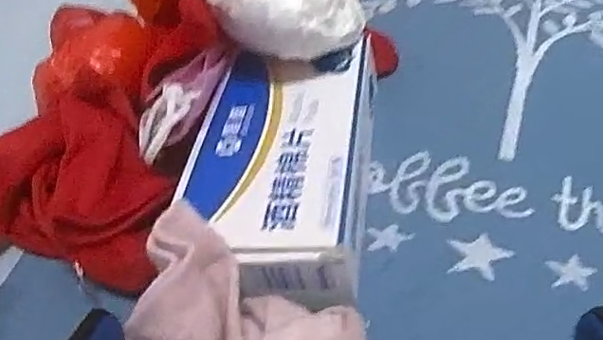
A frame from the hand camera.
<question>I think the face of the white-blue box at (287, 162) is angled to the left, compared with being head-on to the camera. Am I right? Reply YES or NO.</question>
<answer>YES</answer>
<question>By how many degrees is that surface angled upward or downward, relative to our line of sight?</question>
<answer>46° up</answer>
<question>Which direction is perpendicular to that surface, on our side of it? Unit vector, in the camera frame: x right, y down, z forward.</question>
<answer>x=-0.20, y=-0.70, z=-0.69</answer>
